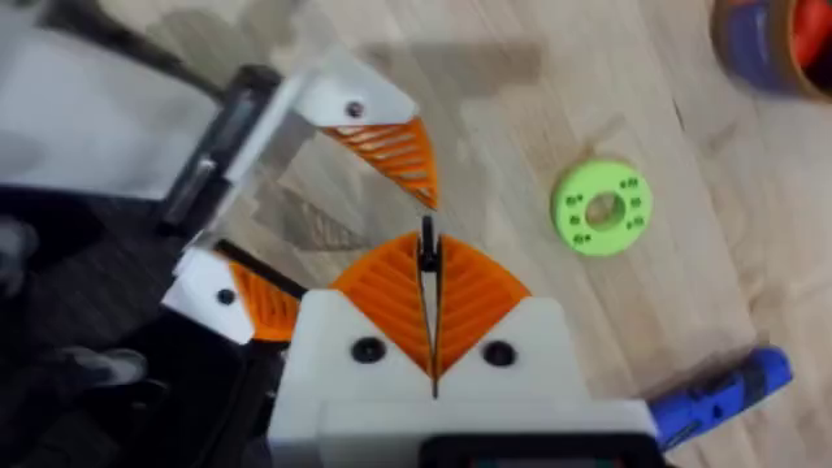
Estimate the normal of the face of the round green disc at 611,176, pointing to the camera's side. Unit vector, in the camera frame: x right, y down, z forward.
[0.04, 0.33, -0.94]
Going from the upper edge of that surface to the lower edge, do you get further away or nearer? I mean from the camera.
Further away.
